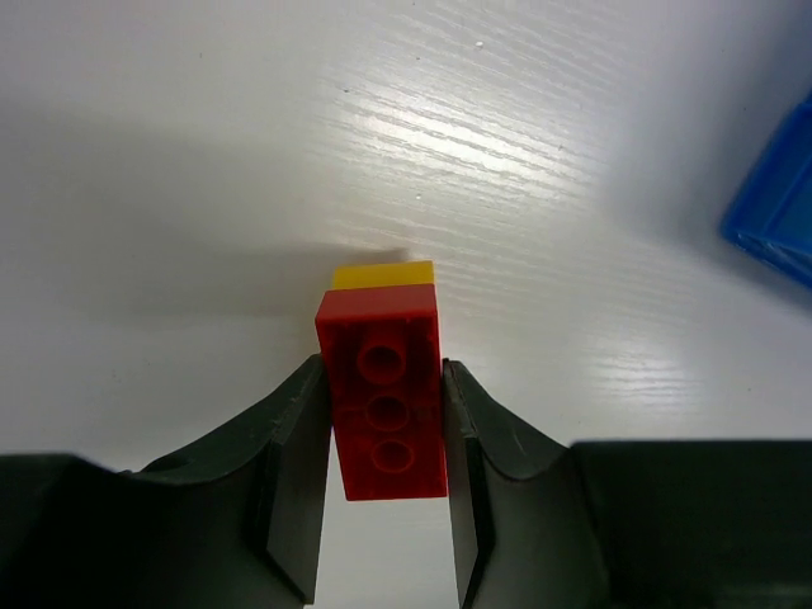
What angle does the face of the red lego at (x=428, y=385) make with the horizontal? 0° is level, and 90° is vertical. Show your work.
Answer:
Normal (right, down, forward): [0.01, 0.42, -0.91]
Up: [0.27, 0.37, -0.89]
Result: 16°
